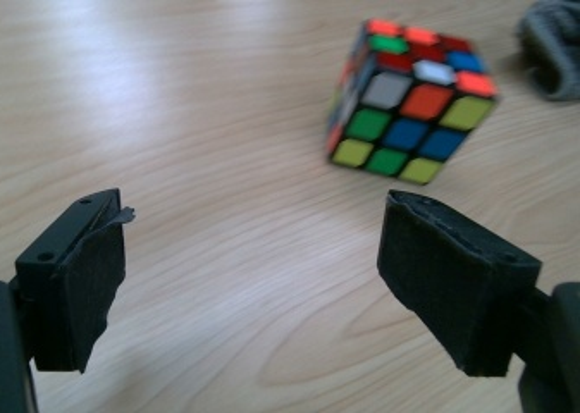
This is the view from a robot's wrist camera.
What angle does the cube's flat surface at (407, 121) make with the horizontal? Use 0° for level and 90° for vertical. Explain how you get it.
Normal (right, down, forward): [-0.06, 0.72, -0.69]
Up: [0.28, -0.63, -0.72]
Result: 88°
